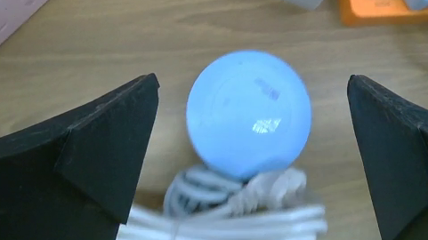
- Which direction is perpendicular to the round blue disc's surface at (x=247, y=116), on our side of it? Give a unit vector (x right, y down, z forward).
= (0.09, -0.07, -0.99)
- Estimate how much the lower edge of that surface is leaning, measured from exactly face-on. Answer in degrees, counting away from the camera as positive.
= -5
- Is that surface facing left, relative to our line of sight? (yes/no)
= No
